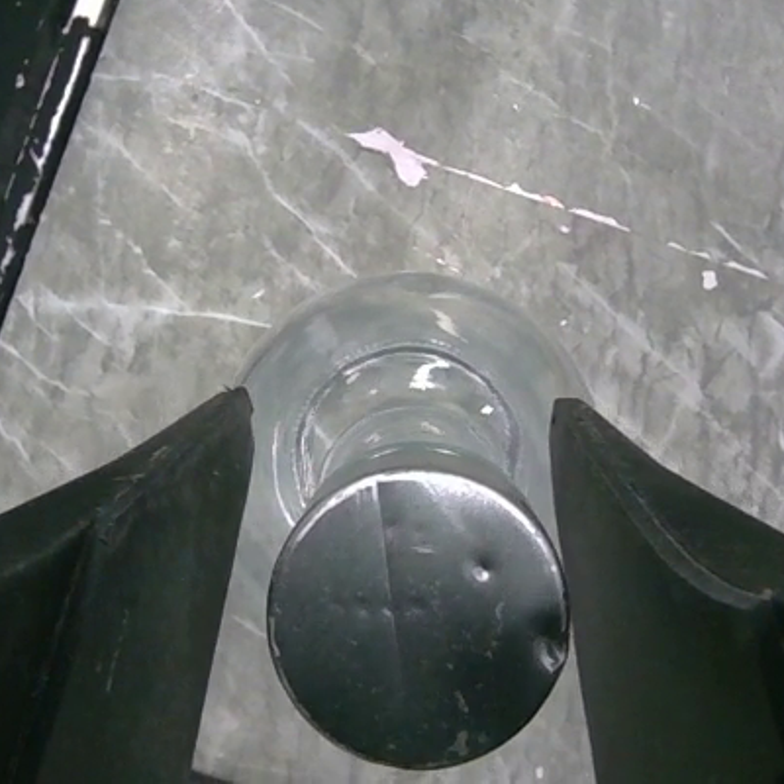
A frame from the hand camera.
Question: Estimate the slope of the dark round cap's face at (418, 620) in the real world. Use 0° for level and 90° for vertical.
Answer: 2°

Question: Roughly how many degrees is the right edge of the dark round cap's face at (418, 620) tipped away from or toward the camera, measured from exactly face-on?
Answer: 0°

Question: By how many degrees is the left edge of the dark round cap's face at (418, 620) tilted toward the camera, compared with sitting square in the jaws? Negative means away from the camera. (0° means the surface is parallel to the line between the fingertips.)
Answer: 1

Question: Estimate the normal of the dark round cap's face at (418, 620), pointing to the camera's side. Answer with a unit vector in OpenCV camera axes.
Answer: (-0.03, 0.06, -1.00)

